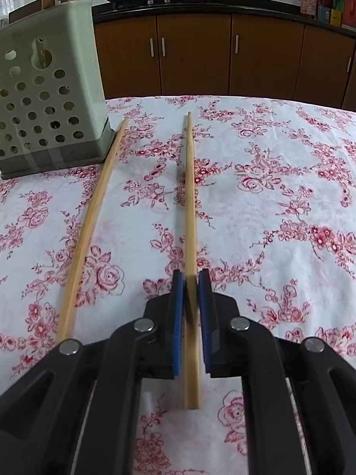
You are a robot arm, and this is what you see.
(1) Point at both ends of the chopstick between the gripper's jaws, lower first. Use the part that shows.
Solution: (192, 409) and (189, 112)
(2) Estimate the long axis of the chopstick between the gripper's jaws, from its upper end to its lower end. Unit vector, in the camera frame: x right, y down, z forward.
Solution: x=-0.02, y=0.82, z=-0.57
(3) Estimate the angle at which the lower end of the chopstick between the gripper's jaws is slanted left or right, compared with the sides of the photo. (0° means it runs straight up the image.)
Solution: 1 deg right
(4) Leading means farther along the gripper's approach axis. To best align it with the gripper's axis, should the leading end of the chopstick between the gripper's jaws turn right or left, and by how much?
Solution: 0 deg
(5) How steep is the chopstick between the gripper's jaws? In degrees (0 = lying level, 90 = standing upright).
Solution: 1 deg
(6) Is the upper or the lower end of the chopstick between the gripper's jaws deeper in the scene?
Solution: upper
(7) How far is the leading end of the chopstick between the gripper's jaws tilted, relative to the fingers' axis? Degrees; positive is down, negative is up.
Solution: -36
